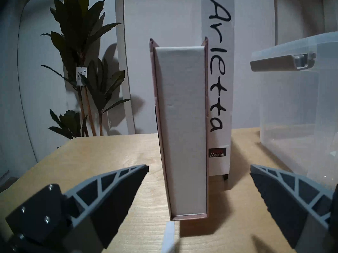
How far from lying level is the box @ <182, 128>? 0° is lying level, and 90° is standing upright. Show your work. Ends: upper <177, 38>; lower <188, 219>
Axis, lower to upper (right, down, forward): (-0.08, -0.95, -0.31)
Up: (-0.09, -0.95, -0.31)
Result: 89 degrees
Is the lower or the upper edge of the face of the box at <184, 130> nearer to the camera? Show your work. Normal (right, down, forward): (-0.11, 0.31, -0.94)
Result: The upper edge
